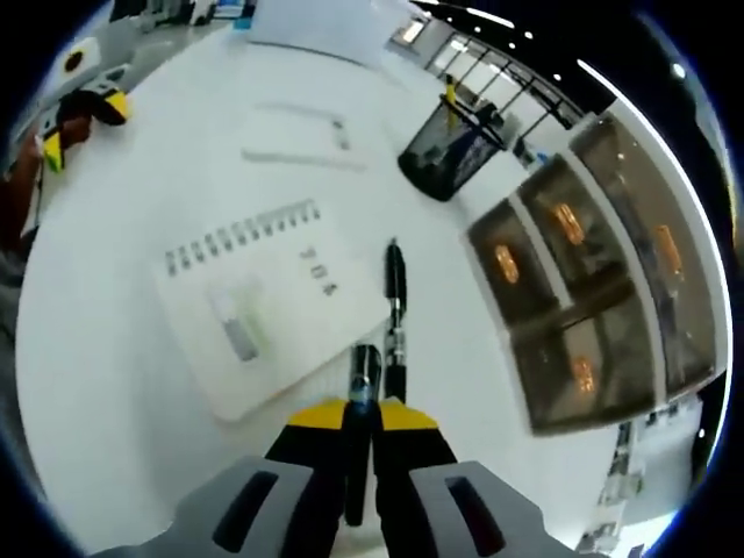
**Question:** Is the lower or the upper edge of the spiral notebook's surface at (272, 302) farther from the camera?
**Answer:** the upper edge

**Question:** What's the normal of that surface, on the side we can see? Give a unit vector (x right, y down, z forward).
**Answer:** x=0.47, y=-0.43, z=-0.77

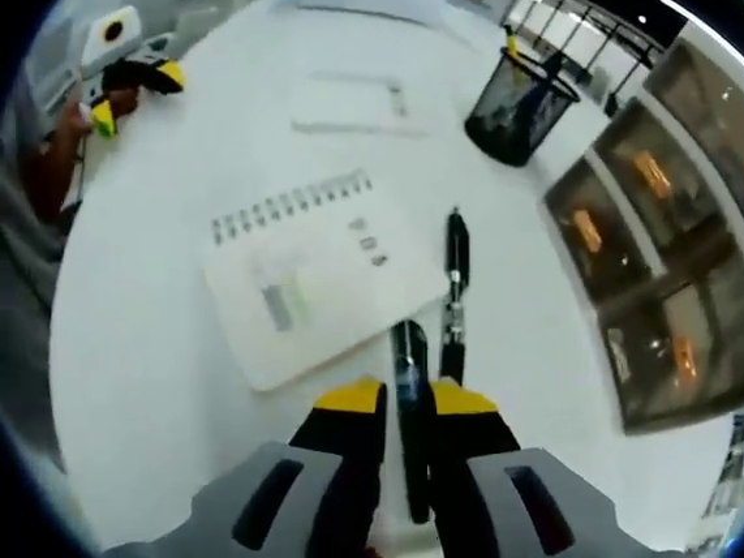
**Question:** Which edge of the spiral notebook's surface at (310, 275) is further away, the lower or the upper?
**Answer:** the upper edge

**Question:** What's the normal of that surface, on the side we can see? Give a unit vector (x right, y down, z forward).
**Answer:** x=0.20, y=-0.39, z=-0.90

